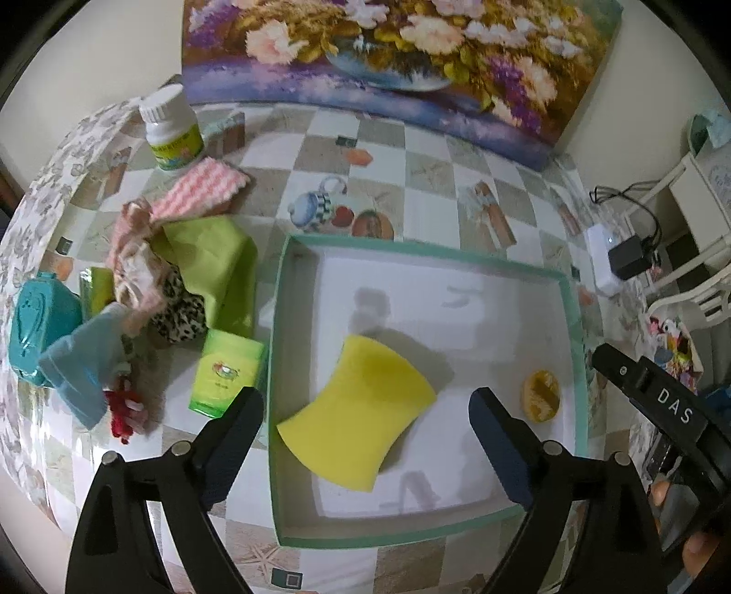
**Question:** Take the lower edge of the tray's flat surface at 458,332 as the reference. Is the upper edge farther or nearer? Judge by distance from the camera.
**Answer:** farther

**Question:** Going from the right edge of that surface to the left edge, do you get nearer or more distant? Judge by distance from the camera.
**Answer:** nearer

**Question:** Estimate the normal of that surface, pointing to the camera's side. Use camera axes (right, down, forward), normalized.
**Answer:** [0.18, -0.35, -0.92]

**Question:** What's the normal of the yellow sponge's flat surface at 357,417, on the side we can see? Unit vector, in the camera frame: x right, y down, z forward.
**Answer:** [0.17, -0.30, -0.94]

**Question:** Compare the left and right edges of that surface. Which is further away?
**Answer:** the right edge

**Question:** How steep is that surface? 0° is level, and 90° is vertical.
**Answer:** 4°

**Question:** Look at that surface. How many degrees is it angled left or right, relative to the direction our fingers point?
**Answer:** 10° right

